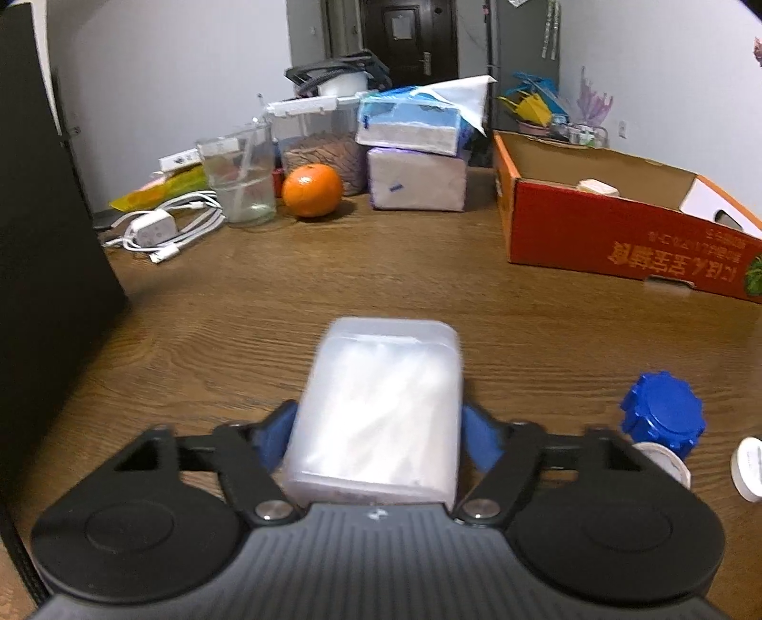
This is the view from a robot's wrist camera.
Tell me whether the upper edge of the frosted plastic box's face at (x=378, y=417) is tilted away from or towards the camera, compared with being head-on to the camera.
Away from the camera
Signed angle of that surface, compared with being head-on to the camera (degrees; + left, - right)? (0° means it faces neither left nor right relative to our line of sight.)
3
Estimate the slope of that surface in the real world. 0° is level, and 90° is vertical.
2 degrees
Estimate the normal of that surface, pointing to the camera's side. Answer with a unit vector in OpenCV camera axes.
x=-0.04, y=-0.77, z=-0.64
